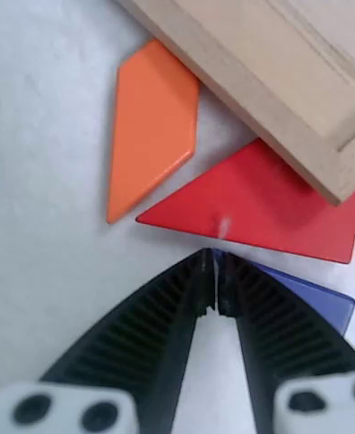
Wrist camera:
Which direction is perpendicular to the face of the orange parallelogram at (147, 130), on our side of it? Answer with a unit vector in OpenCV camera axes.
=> (-0.07, -0.03, -1.00)
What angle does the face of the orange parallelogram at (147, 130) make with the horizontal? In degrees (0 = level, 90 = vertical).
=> 1 degree
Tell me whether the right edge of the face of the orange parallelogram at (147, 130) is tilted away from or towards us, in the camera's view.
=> towards us
